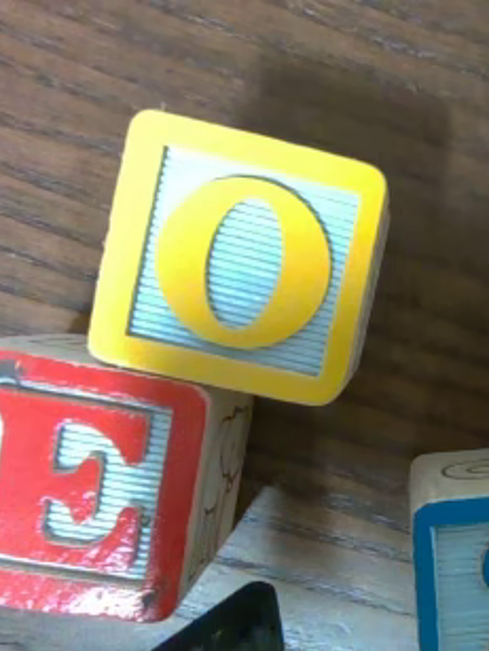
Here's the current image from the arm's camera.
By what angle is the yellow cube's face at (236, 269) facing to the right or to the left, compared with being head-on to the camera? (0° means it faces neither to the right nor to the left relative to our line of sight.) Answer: 12 deg to the left
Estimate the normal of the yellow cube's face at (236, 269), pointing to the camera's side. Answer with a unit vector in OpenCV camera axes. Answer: x=-0.19, y=0.02, z=-0.98
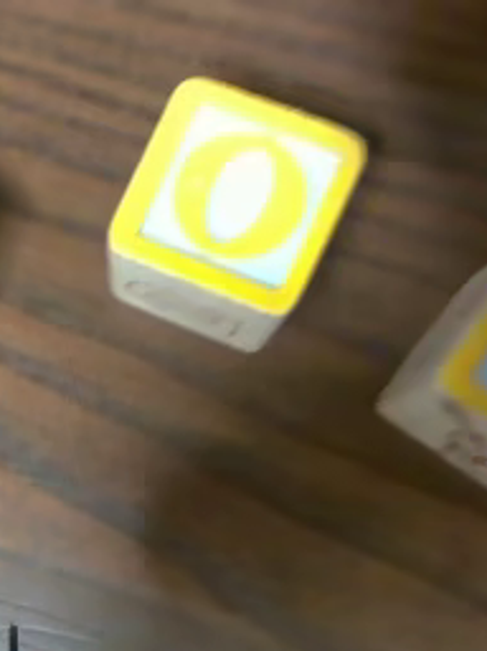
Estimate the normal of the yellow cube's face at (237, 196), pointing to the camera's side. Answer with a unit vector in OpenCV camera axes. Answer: x=0.11, y=-0.18, z=-0.98
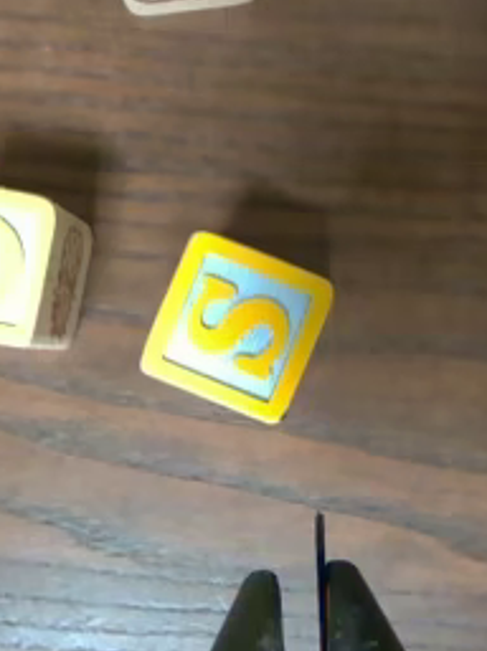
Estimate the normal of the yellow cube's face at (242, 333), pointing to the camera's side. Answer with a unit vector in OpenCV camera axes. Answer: x=-0.07, y=-0.03, z=-1.00
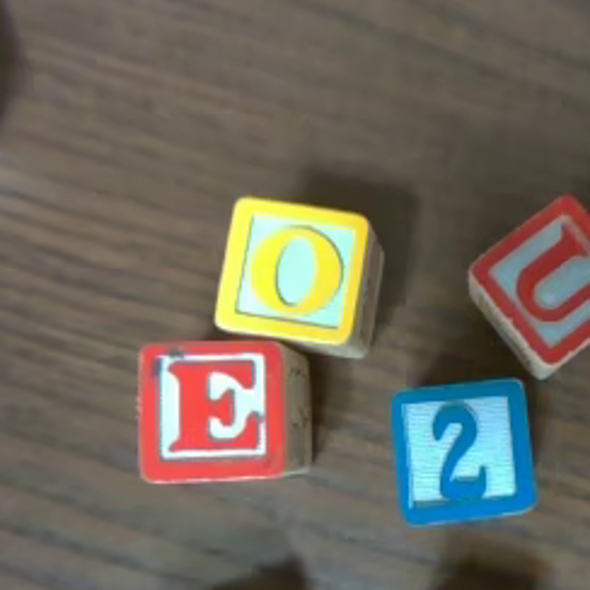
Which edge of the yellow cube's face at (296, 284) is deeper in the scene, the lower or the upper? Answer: the upper edge
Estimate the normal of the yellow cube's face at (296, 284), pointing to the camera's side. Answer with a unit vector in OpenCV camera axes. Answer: x=-0.22, y=-0.17, z=-0.96
